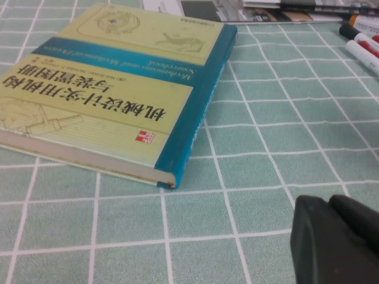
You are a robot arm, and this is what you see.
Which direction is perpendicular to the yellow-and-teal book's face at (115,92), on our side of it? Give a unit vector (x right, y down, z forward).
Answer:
(0.07, -0.73, -0.68)
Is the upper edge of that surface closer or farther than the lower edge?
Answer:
Farther
